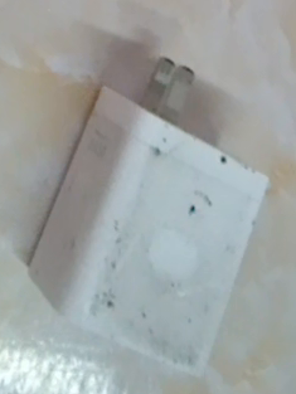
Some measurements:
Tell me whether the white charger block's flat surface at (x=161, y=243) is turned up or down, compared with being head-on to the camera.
down
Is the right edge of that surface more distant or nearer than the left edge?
more distant
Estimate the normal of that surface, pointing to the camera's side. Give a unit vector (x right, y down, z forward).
(0.47, 0.31, -0.83)
